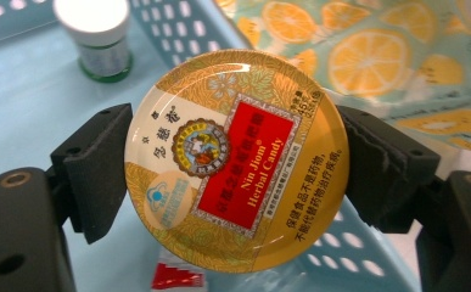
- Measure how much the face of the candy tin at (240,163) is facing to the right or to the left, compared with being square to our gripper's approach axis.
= 0°
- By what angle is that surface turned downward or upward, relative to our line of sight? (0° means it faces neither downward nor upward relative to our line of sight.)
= 5° down
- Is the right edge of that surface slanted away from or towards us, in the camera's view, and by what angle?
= 6° away
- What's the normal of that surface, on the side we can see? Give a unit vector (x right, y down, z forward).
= (0.09, 0.02, -1.00)
